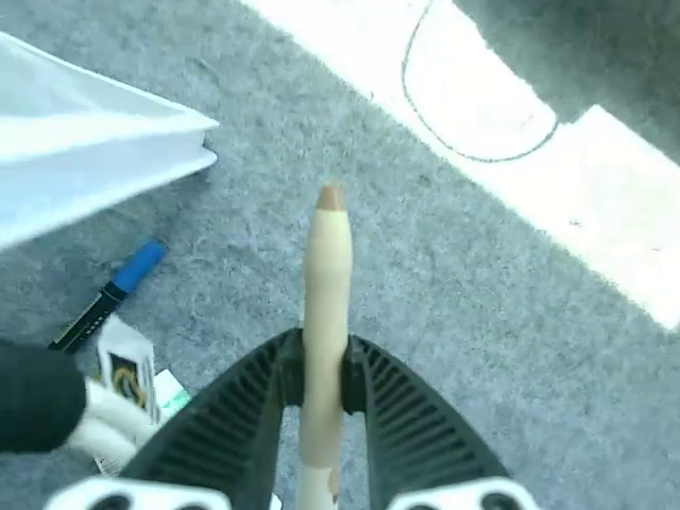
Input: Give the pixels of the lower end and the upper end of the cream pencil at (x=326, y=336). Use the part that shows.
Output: (x=317, y=509) and (x=334, y=183)
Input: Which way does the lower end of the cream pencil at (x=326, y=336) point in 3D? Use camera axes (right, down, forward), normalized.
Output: [-0.06, 0.95, 0.31]
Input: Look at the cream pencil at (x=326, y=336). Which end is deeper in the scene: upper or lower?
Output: lower
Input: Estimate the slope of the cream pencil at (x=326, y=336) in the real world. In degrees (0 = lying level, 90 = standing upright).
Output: 25°
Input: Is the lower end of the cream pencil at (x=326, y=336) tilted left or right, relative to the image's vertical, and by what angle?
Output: left by 3°
